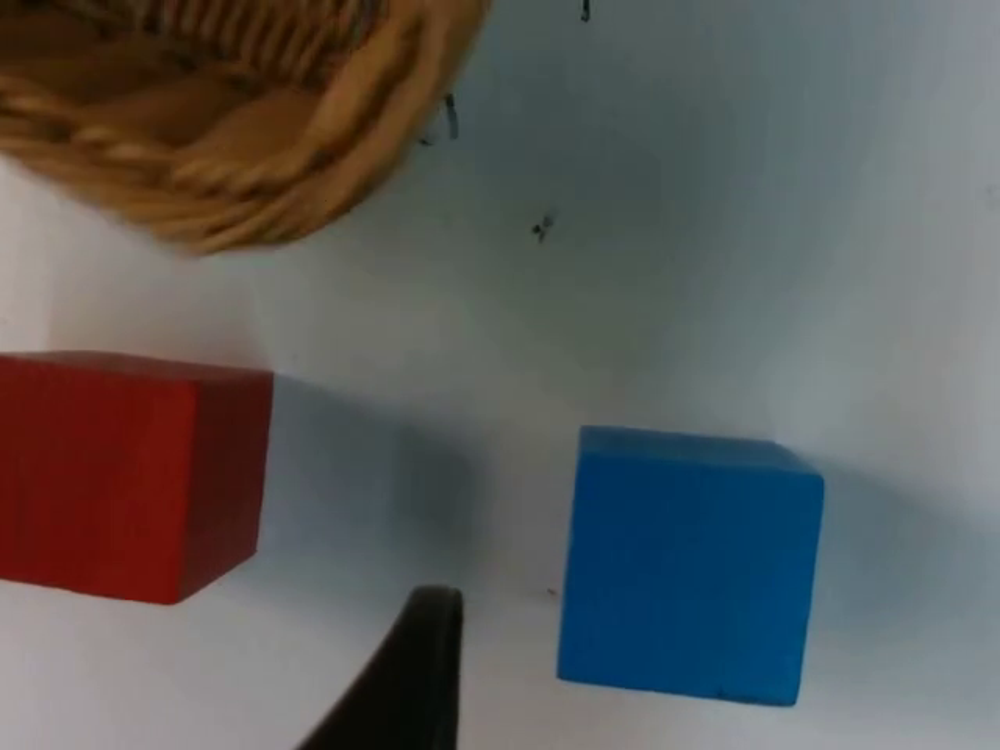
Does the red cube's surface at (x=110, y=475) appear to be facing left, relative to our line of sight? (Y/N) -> Y
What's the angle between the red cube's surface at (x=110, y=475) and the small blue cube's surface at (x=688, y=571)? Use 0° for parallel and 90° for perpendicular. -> 1 deg.
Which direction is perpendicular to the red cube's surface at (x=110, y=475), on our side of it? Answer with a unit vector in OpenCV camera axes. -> x=-0.08, y=0.01, z=-1.00
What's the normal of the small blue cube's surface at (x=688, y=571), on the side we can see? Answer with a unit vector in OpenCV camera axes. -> x=-0.09, y=0.01, z=-1.00
